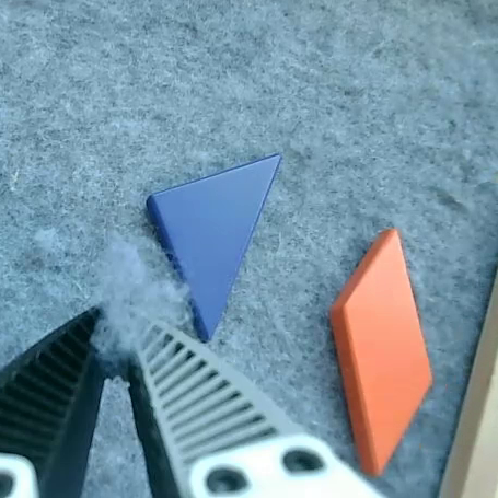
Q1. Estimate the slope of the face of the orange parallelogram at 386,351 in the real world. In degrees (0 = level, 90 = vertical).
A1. 2 degrees

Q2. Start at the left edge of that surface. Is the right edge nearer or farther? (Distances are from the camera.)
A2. Farther

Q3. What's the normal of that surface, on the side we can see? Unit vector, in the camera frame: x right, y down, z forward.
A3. [0.36, -0.20, -0.91]

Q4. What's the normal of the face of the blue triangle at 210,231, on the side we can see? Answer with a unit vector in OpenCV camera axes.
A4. [0.34, -0.19, -0.92]

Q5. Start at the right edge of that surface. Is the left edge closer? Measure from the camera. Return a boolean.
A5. True

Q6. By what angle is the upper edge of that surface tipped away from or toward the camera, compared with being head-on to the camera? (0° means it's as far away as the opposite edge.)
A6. Away by 13 degrees

